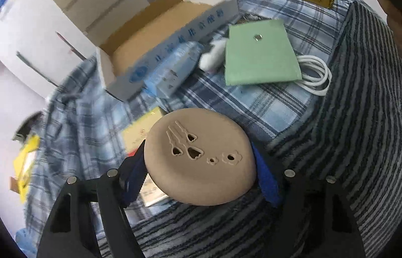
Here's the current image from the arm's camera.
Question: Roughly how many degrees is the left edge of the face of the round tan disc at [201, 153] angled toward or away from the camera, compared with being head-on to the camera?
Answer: toward the camera by 7 deg

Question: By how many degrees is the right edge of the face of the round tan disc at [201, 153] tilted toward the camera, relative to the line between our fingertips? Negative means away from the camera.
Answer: -5

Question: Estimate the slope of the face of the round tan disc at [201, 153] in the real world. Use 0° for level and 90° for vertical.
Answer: 31 deg

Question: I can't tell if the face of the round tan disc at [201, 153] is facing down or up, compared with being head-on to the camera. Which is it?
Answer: up

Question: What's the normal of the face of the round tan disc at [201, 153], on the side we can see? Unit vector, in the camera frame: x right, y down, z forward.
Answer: (0.10, -0.62, -0.78)

